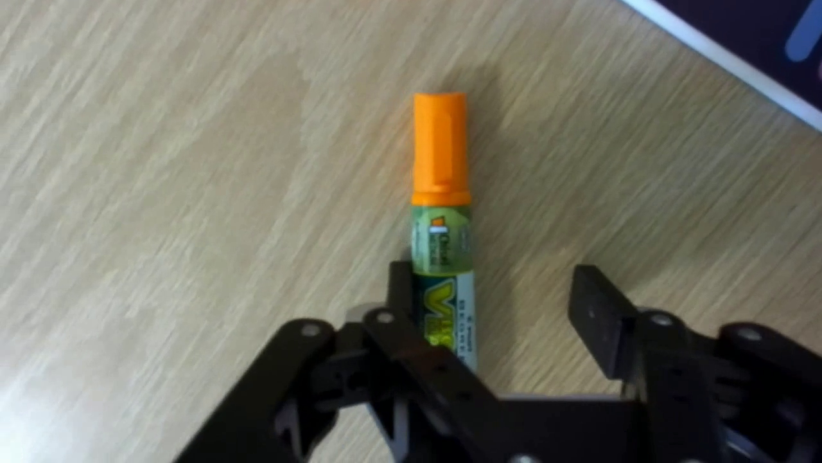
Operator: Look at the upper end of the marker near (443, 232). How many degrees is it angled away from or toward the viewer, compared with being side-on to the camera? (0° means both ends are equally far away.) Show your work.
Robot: Ends: upper (437, 92); lower (448, 371)
Axis, lower to upper (right, down, forward): (-0.05, -0.99, -0.10)
Result: toward by 6 degrees
